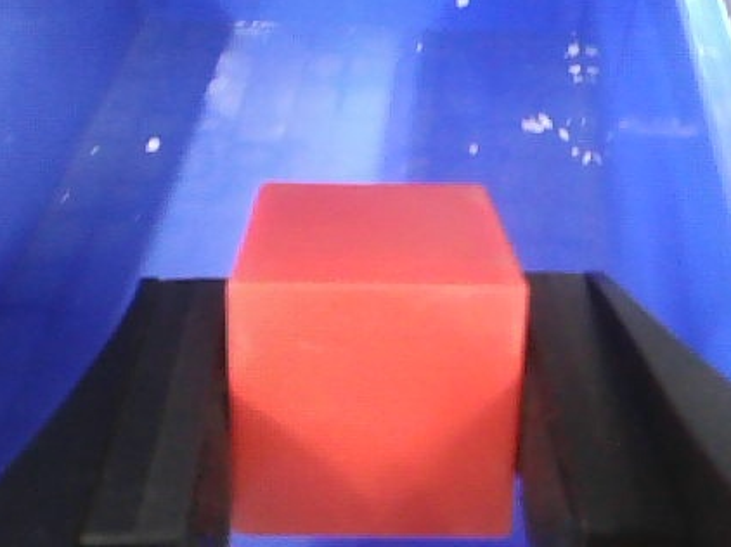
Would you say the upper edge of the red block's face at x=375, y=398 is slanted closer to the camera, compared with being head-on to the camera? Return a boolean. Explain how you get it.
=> Normal (right, down, forward): (0.01, 0.46, -0.89)
Result: true
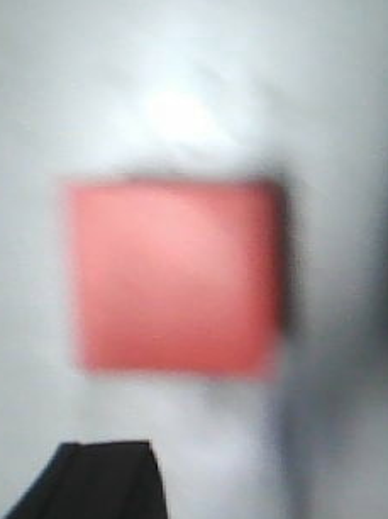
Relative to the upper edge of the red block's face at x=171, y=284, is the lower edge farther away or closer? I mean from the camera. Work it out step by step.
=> Normal (right, down, forward): (-0.18, 0.11, -0.98)
Result: farther away
